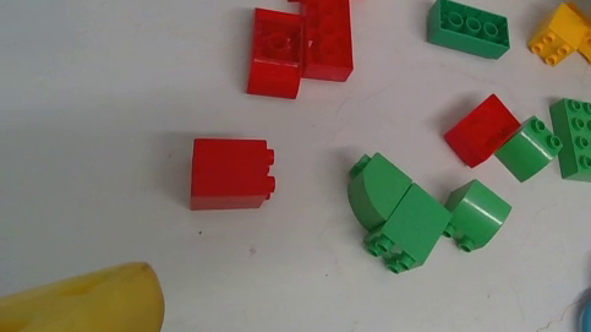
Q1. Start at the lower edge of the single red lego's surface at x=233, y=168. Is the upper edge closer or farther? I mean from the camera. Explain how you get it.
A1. Normal (right, down, forward): (0.20, -0.26, -0.95)
Result: farther

